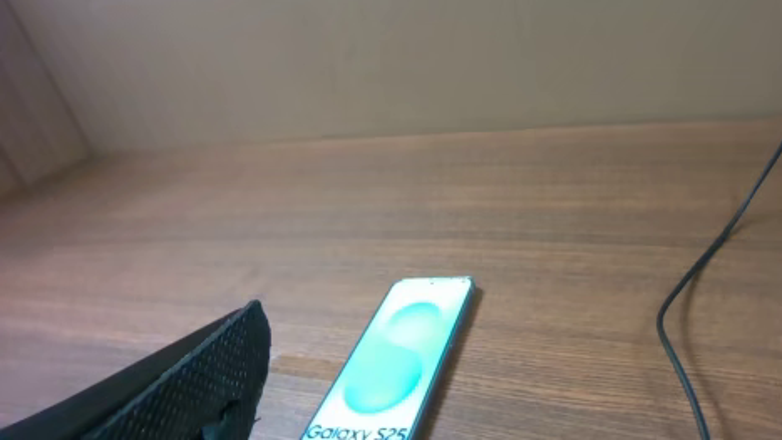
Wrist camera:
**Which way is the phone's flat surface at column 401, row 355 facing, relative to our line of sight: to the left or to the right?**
To the left.

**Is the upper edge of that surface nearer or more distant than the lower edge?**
More distant.

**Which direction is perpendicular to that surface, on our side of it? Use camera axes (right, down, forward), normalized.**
(-0.30, -0.83, -0.46)

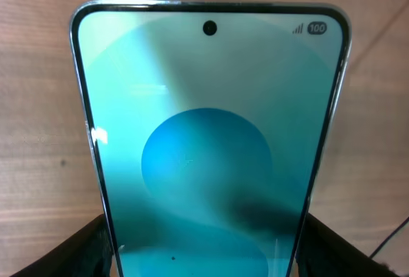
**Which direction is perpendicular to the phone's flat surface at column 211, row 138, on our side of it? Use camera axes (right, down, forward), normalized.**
(0.00, 0.38, -0.92)

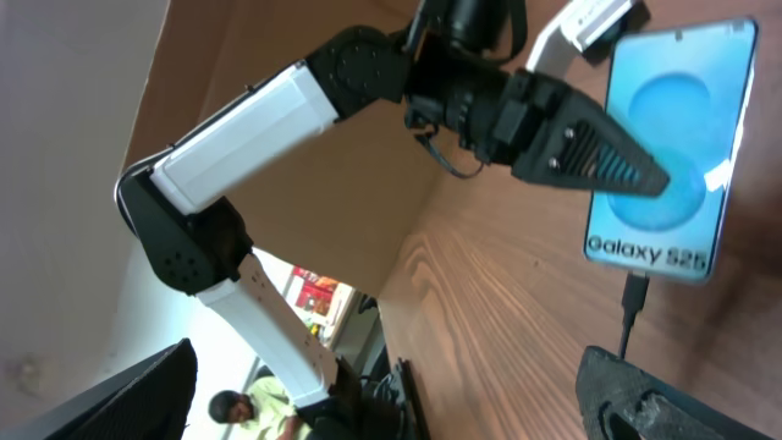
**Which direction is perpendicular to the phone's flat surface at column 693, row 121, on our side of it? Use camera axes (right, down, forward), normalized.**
(-0.72, 0.03, -0.69)

